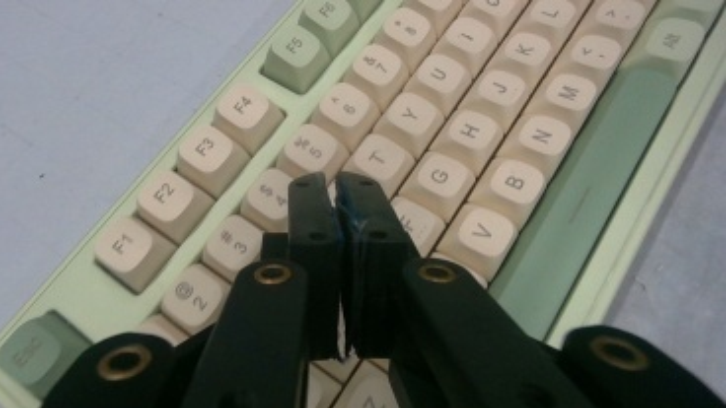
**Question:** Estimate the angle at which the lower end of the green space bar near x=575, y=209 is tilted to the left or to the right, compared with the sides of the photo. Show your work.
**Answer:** Ends: lower x=512, y=326; upper x=650, y=70
Result: left by 28 degrees

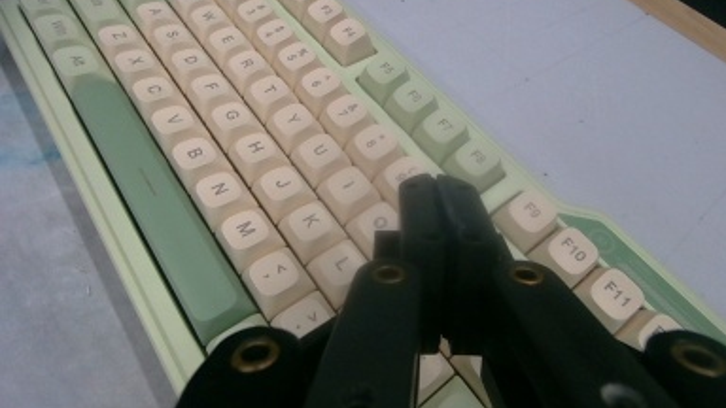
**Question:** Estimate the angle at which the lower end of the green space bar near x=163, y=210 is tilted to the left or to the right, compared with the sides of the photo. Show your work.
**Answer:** Ends: lower x=230, y=329; upper x=86, y=74
Result: right by 29 degrees

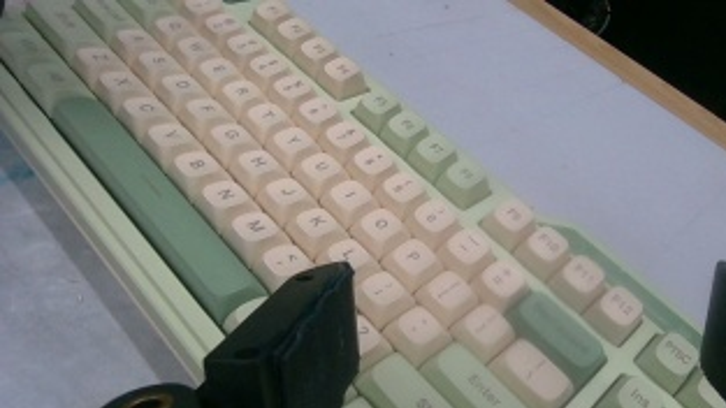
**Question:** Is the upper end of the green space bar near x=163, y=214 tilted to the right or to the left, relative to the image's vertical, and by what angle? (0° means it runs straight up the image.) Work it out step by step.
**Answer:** Ends: upper x=68, y=98; lower x=240, y=310
Result: left by 39 degrees

